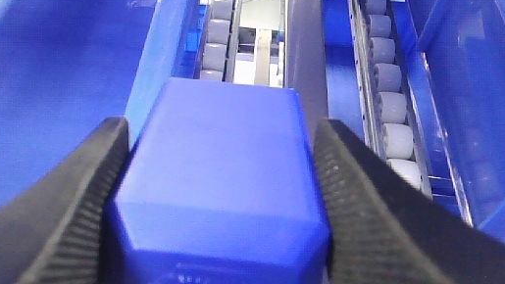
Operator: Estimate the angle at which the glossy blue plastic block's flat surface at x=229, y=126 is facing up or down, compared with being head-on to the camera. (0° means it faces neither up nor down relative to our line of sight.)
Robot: up by 63 degrees
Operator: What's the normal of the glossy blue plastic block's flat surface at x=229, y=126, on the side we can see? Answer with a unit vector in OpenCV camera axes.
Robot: x=0.08, y=-0.87, z=-0.48
